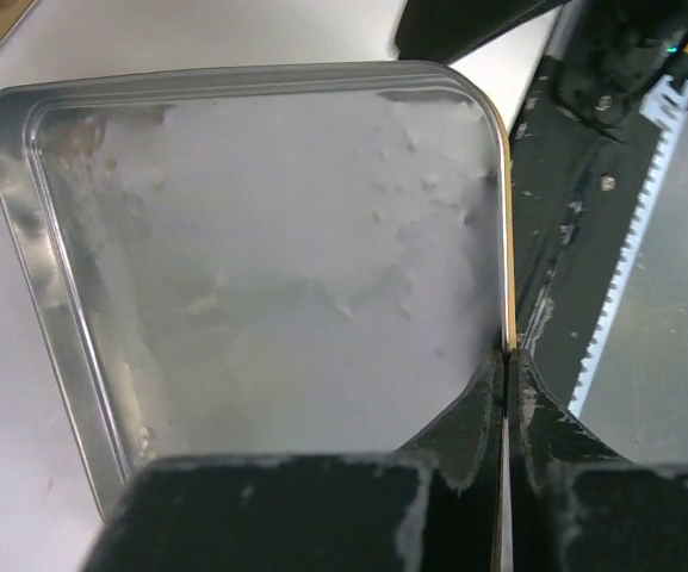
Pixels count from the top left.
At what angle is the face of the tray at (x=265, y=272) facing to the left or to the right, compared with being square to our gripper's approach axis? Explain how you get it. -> Normal (right, down, forward): (-0.39, 0.30, -0.87)
Fingers: (0.19, -0.77, 0.61)
Result: 7° left.
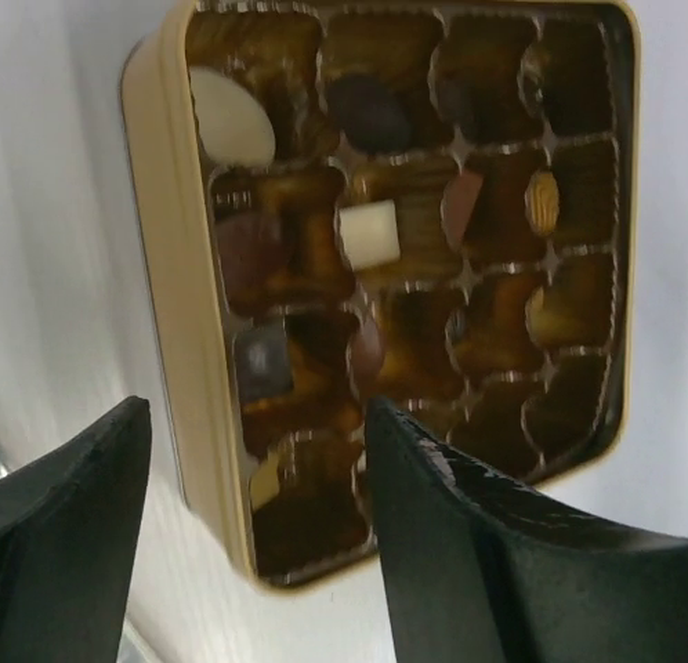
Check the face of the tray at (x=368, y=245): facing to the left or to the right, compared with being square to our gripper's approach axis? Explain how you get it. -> Normal (right, down, forward): (0.49, 0.15, -0.86)
Fingers: (-0.09, -0.77, 0.63)
Result: Right.
